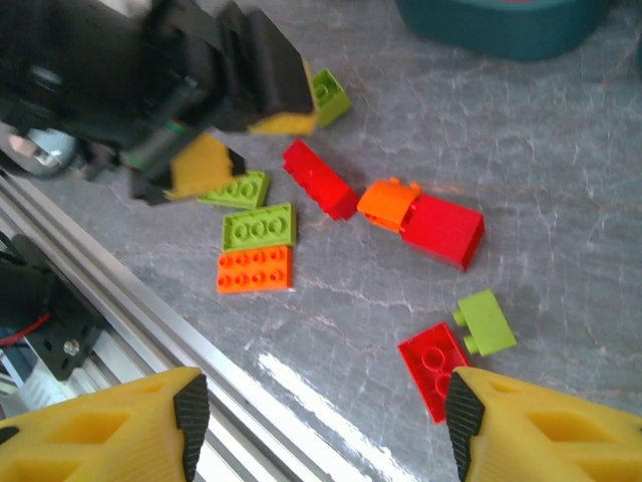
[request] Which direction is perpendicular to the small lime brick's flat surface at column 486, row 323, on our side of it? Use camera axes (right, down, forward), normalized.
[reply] [-0.43, -0.25, -0.87]
